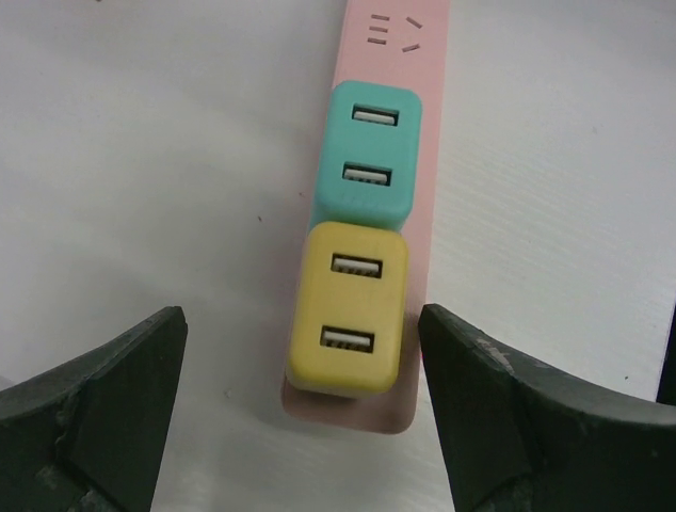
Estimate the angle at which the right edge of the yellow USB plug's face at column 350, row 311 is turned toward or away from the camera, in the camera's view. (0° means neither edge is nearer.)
8 deg away

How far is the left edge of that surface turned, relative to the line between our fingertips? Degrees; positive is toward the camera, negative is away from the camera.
3

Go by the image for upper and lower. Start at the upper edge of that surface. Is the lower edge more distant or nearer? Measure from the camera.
Nearer

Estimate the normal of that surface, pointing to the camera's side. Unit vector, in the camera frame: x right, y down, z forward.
[0.10, -0.31, -0.95]

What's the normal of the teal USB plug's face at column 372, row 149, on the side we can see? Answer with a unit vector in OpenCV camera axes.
[0.11, -0.30, -0.95]

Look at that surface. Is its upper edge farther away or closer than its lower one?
Farther away

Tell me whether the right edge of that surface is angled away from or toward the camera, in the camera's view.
Away

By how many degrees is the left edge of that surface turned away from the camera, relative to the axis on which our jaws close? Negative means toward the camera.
-3

